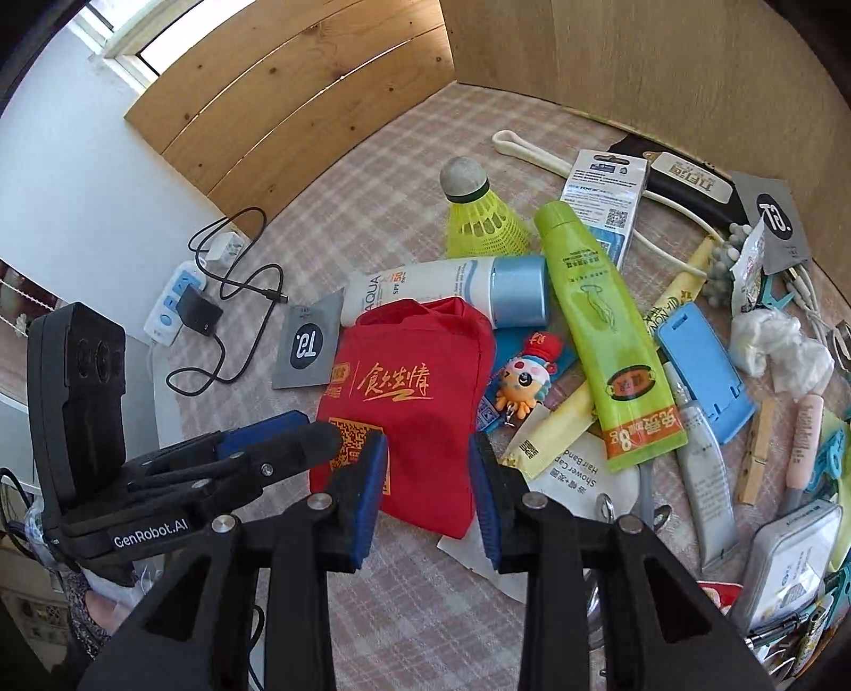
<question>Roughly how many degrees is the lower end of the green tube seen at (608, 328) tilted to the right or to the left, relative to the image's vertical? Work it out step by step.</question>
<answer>Ends: lower (650, 460); upper (545, 204)
Result: 22 degrees to the right</answer>
